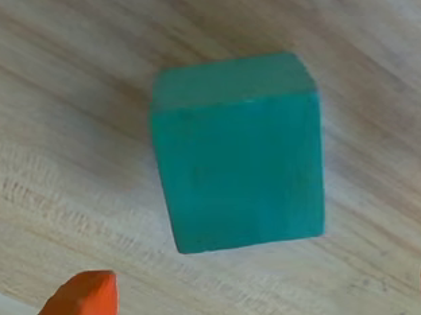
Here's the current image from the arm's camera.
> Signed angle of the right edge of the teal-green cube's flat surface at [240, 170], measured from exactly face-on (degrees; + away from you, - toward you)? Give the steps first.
Normal (right, down, forward): x=0.00, y=0.38, z=-0.93
Result: 3
